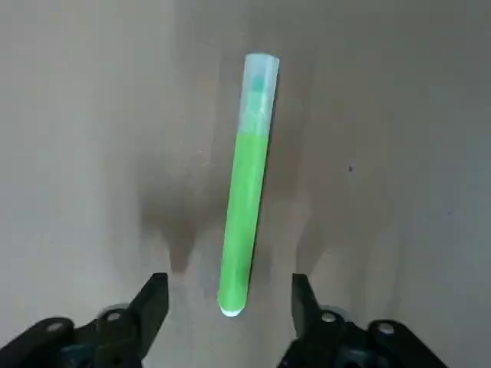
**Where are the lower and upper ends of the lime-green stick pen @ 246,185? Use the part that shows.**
229,316 and 263,53

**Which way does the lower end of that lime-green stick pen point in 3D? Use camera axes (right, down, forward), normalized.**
(-0.12, 0.97, 0.22)

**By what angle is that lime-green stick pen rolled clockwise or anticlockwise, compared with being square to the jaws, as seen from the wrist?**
7 deg clockwise.

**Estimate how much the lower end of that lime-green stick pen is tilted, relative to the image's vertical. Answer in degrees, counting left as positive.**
7

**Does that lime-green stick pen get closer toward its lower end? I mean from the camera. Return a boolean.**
False

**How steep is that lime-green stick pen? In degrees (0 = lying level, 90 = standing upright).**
1 deg.

